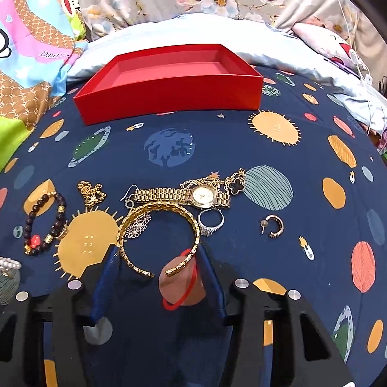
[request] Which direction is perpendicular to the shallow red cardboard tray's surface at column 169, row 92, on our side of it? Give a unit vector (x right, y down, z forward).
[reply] [0.05, 0.85, -0.53]
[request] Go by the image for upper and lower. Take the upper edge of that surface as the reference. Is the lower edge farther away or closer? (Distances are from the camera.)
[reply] farther away
